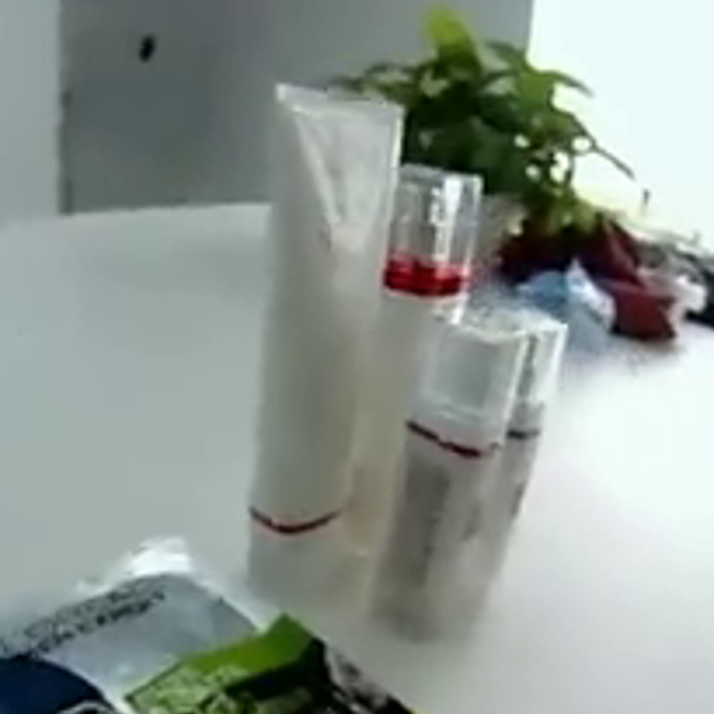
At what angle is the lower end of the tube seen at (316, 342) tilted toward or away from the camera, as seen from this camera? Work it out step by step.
Ends: lower (294, 599); upper (327, 90)
Axis, upper to lower (right, down, forward): (-0.11, 0.95, 0.30)
Result: Away from the camera by 19°
